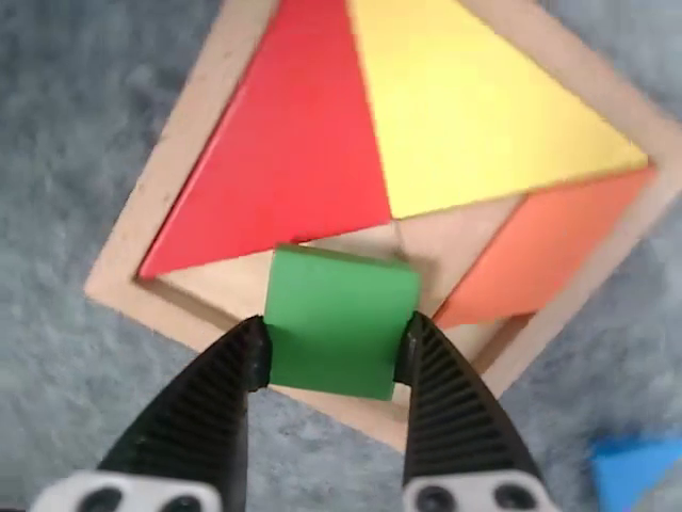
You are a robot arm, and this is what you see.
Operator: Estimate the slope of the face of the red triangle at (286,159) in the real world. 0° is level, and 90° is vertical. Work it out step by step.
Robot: Normal (right, down, forward): [0.09, 0.33, -0.94]
Up: [0.08, 0.35, -0.93]
Result: 1°
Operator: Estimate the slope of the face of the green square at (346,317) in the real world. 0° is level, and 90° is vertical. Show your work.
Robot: Normal (right, down, forward): [0.10, 0.17, -0.98]
Up: [0.08, 0.35, -0.93]
Result: 11°
